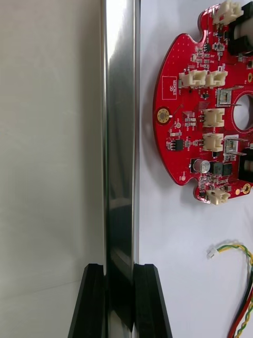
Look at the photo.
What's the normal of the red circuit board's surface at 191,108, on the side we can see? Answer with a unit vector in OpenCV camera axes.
x=0.29, y=0.19, z=-0.94
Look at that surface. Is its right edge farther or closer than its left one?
farther
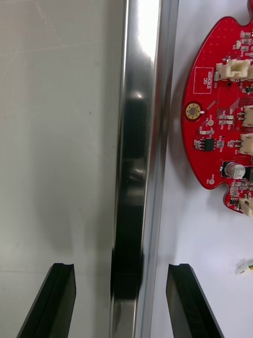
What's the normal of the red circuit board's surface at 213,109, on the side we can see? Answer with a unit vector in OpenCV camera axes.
x=0.10, y=0.27, z=-0.96
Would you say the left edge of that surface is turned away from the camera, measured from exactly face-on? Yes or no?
no
